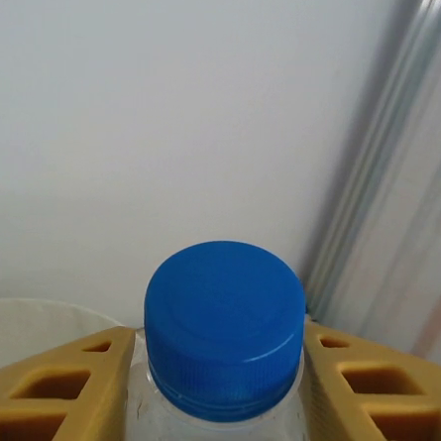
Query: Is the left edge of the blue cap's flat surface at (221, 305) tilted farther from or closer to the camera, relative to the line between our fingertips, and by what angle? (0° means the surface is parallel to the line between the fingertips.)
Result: Closer by 1°.
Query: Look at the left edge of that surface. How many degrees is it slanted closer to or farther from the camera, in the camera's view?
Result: Closer by 2°.
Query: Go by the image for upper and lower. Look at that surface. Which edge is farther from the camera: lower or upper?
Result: Upper.
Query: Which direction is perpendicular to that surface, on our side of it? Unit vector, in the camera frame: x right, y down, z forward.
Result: [0.02, -0.78, -0.62]
